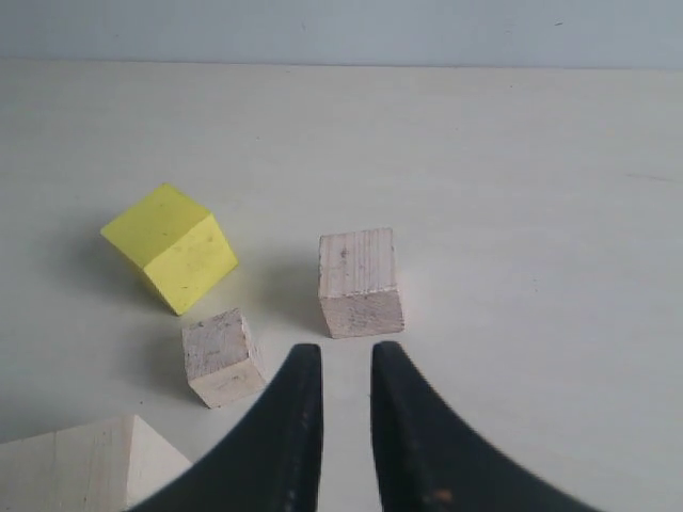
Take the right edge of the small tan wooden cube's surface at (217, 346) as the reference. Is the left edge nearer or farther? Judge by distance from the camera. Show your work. Normal (right, down, forward): (-0.19, -0.61, -0.77)
Result: farther
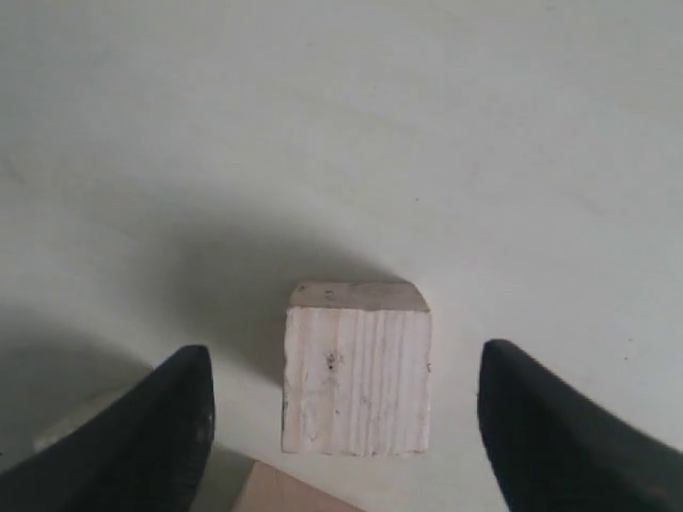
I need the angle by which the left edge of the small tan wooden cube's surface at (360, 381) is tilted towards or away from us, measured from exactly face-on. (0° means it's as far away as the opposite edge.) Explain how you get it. Normal (right, down, forward): (-0.04, 0.12, -0.99)
Result: away by 1 degree
